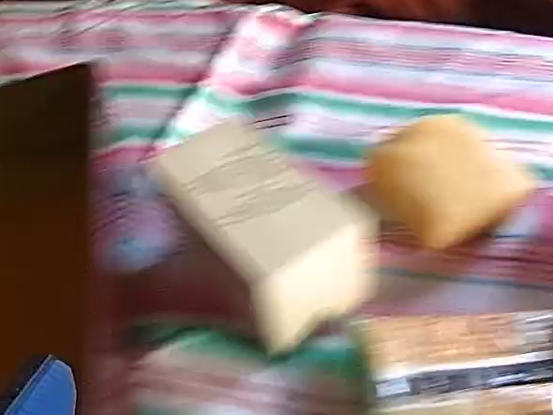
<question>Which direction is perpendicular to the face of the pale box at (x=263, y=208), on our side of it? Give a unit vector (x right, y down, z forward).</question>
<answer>[-0.13, -0.69, -0.71]</answer>
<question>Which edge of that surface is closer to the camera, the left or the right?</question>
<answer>the right edge</answer>
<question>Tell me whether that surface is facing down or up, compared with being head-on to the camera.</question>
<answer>up</answer>
